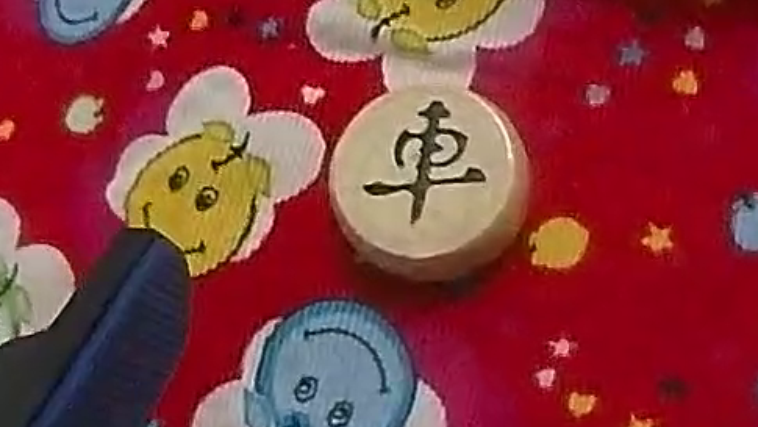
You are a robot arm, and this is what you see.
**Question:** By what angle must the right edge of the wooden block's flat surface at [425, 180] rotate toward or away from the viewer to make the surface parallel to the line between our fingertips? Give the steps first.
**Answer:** Normal (right, down, forward): (-0.25, -0.29, -0.92)
Line between the fingertips: (0.99, 0.02, -0.13)
Result: Turn it 7° away from the viewer

